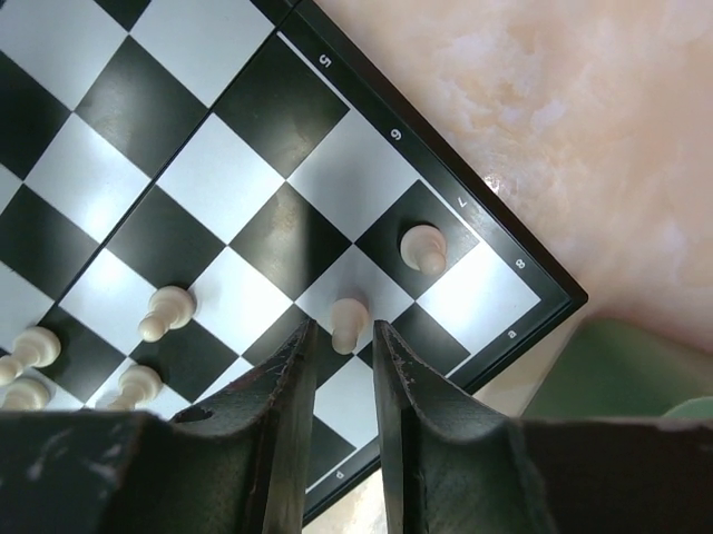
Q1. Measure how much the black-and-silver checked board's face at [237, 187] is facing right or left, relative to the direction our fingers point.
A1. left by 1 degree

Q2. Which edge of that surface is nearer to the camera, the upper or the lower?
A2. the upper edge

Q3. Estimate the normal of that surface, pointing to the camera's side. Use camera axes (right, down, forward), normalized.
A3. (-0.01, 0.31, -0.95)

